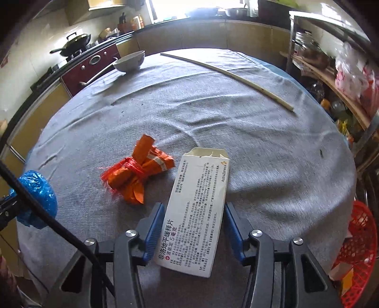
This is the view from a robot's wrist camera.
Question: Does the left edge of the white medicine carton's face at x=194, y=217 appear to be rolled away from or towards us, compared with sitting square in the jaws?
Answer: away

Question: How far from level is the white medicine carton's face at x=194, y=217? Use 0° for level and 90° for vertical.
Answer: 4 degrees

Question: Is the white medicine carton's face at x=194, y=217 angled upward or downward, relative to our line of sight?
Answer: up

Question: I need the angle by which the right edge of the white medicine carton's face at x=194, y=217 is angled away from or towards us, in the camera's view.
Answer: 9 degrees towards

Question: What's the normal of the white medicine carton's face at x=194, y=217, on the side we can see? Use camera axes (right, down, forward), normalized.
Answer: x=-0.19, y=-0.55, z=-0.82

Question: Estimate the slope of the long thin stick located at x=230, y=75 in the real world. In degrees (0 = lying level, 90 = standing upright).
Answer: 0 degrees

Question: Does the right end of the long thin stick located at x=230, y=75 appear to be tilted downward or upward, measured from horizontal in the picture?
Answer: down

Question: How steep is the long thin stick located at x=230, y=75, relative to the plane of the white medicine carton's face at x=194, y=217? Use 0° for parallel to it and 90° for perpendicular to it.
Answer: 2 degrees

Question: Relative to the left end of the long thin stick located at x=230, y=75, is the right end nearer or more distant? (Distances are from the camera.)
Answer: nearer

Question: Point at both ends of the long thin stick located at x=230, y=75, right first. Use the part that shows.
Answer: x=295, y=111 and x=159, y=54

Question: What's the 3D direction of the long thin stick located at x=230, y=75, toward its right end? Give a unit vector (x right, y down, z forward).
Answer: x=0.52, y=0.63, z=-0.58

